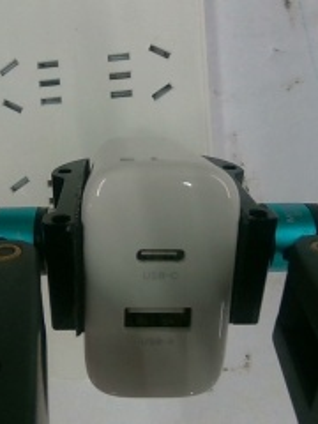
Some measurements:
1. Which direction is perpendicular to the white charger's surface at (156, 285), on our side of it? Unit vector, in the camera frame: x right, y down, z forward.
(0.09, 0.24, -0.97)
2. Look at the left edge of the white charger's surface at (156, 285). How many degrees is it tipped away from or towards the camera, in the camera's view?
5 degrees towards the camera
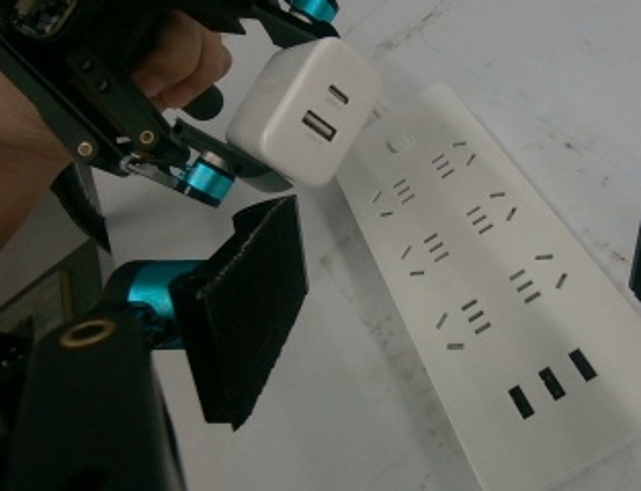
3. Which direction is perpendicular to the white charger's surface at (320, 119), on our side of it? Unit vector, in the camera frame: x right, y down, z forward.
(0.23, 0.17, -0.96)
